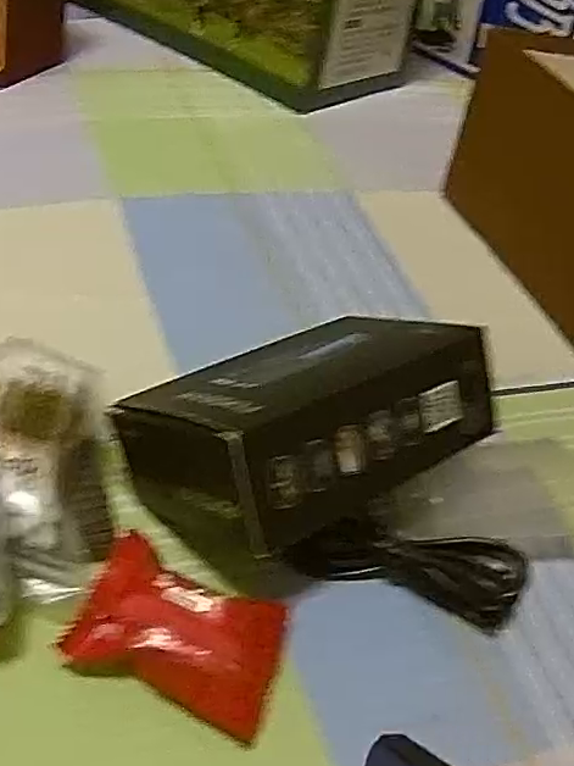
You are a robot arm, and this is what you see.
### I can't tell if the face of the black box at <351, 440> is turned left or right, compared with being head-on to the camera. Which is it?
Right.

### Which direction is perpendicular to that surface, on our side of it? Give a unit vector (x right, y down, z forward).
[0.63, 0.06, -0.78]

